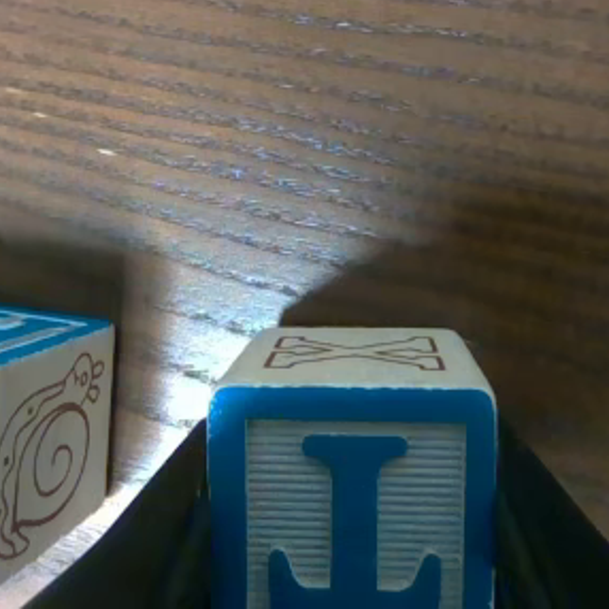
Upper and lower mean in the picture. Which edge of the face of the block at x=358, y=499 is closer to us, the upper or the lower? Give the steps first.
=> Normal (right, down, forward): [-0.02, 0.12, -0.99]
Result: Upper.
